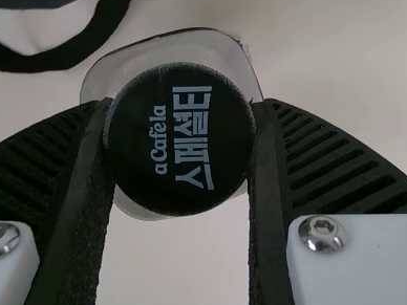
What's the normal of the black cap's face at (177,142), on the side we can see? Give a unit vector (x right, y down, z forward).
[0.00, 0.26, -0.97]
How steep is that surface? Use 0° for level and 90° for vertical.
15°.
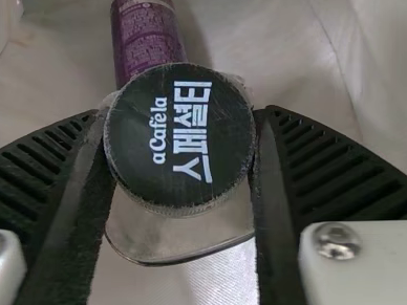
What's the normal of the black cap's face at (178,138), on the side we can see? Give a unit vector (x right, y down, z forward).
[0.02, 0.00, -1.00]
